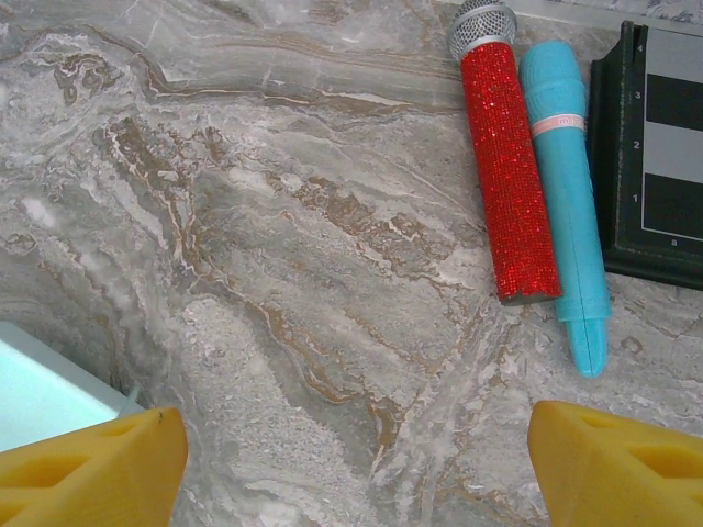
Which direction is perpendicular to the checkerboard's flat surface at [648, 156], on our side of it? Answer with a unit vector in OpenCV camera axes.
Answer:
(-0.01, -0.26, -0.97)
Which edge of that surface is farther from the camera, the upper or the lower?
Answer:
The upper edge.
